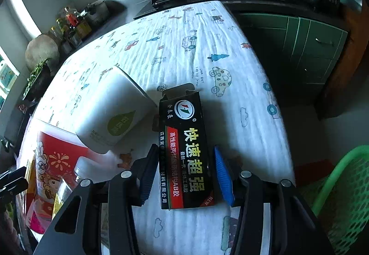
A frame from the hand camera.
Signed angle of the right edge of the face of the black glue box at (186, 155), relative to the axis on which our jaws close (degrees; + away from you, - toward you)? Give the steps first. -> Normal (right, down, forward): (-0.14, -0.44, -0.89)
Line between the fingertips: (1.00, 0.00, 0.01)
Result: -9
